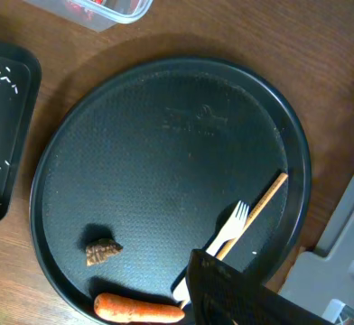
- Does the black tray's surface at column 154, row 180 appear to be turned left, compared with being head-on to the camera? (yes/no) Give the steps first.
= Normal (right, down, forward): [0.46, 0.22, -0.86]
Result: no
